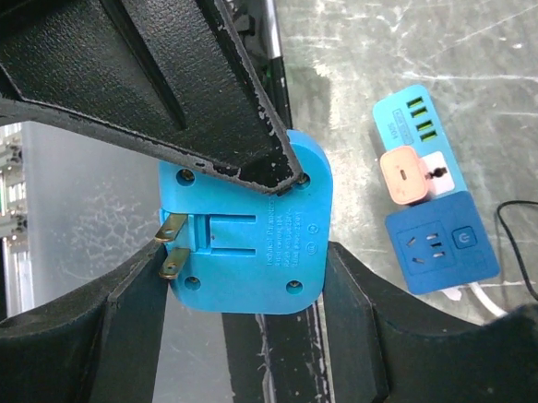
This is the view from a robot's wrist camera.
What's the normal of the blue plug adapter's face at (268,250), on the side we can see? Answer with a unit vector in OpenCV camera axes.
(-0.02, 0.41, -0.91)
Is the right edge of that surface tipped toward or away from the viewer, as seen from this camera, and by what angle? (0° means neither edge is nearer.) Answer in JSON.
{"direction": "toward", "degrees": 1}
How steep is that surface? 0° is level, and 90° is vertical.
37°
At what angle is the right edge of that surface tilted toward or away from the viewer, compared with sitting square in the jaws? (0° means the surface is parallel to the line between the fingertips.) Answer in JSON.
{"direction": "toward", "degrees": 1}
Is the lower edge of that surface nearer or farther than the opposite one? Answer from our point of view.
farther
